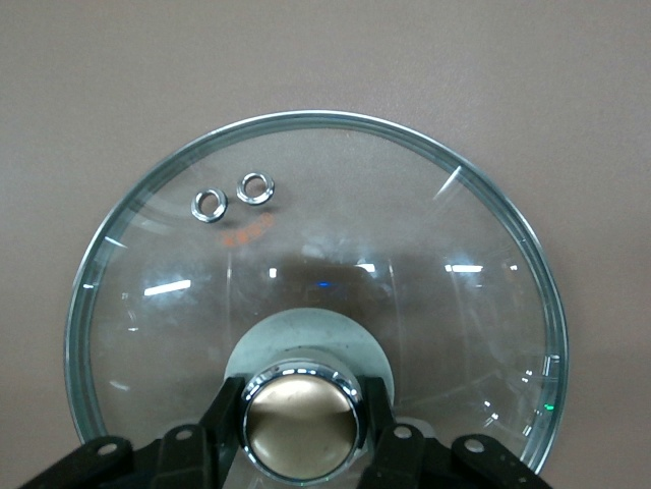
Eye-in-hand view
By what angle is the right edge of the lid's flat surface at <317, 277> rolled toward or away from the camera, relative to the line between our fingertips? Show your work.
Normal (right, down, forward): [-0.02, 0.08, -1.00]
Line between the fingertips: [1.00, -0.02, -0.01]
Result: toward the camera by 1°

